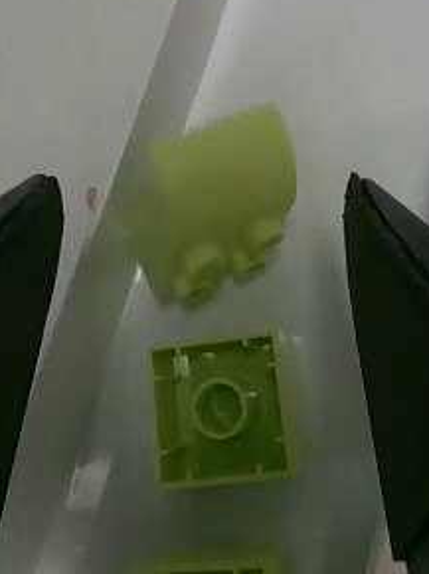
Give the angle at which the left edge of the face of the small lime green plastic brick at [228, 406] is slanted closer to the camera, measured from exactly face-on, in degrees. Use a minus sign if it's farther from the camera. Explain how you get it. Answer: Normal (right, down, forward): x=-0.21, y=-0.07, z=-0.98
Result: -11
